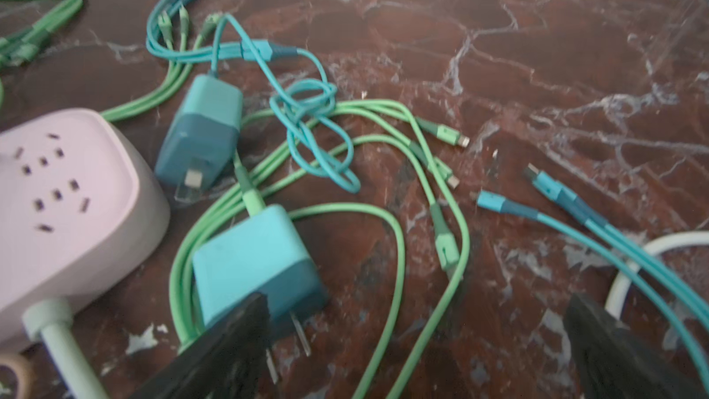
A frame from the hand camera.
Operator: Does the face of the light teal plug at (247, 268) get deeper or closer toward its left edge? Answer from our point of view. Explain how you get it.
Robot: Normal (right, down, forward): [-0.14, -0.51, -0.85]
Result: deeper
